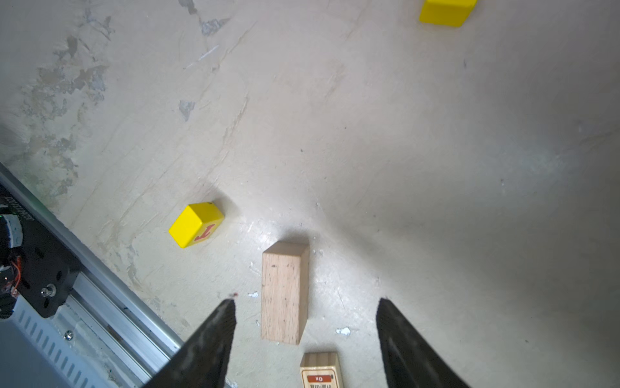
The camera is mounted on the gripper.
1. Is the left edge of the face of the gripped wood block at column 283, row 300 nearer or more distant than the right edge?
More distant
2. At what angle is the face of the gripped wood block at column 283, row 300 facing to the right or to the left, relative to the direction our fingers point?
To the left by 14 degrees
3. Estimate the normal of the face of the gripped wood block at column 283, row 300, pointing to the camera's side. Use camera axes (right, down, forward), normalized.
[-0.19, 0.05, -0.98]
